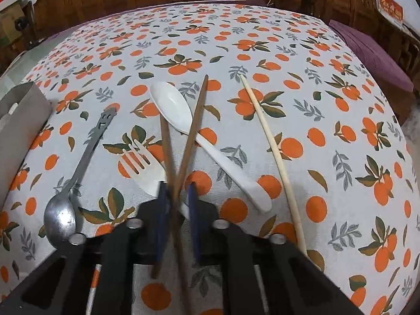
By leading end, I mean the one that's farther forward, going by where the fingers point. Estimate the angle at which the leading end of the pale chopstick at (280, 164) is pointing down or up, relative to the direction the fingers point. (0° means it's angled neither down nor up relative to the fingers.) 40 deg up
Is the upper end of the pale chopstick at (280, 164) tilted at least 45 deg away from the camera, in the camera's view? no
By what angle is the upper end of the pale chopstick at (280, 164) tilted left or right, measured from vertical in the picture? 19 deg left
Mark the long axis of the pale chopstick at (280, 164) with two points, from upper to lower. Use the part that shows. (240, 75) and (303, 257)
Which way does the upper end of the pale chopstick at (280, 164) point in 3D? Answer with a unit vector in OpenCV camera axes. (-0.16, -0.86, 0.49)
